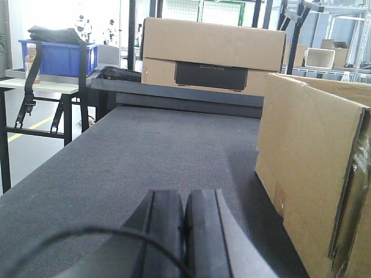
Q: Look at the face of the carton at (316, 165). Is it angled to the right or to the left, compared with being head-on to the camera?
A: to the left
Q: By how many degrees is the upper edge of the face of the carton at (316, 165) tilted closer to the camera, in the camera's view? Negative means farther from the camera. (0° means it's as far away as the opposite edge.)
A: -3
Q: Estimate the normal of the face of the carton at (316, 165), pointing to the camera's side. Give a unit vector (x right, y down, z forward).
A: (-1.00, -0.05, 0.01)
